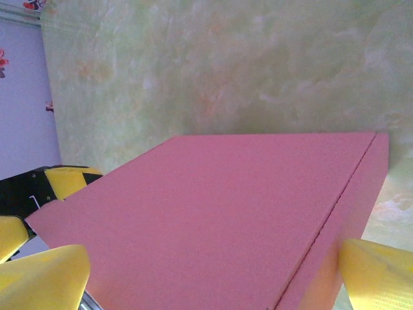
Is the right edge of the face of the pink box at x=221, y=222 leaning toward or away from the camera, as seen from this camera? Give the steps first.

Normal (right, down, forward): (-0.28, -0.89, -0.35)
Result: toward

